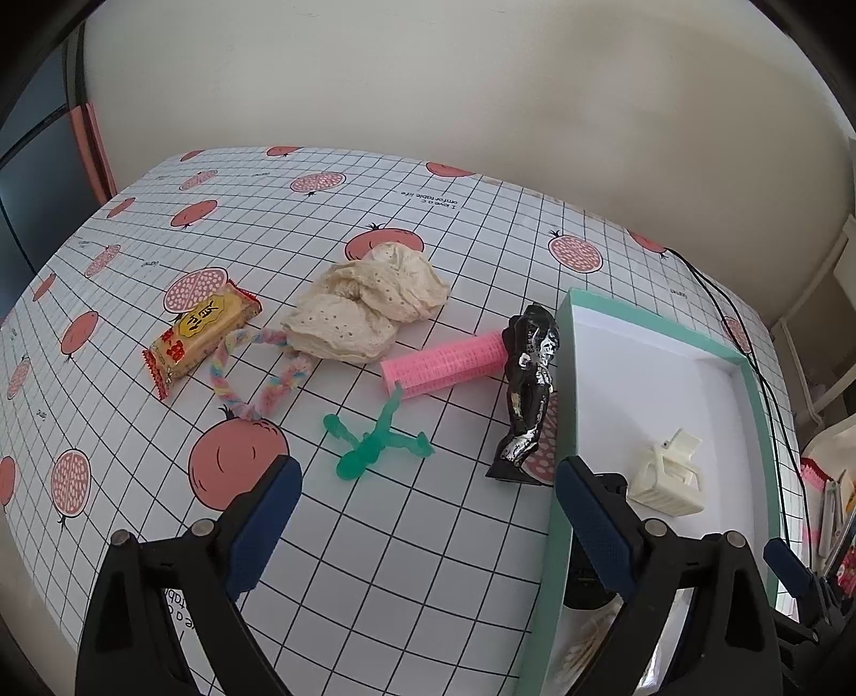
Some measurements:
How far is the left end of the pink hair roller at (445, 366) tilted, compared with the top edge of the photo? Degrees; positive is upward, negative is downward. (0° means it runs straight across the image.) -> -17
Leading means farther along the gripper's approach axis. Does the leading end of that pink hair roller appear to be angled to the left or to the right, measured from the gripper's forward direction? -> right
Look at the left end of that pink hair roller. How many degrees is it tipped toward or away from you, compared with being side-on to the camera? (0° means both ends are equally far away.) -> toward by 16 deg
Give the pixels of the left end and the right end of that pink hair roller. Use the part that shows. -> (384, 384) and (505, 348)
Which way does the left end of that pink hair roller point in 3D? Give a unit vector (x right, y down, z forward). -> [-0.94, 0.26, -0.24]
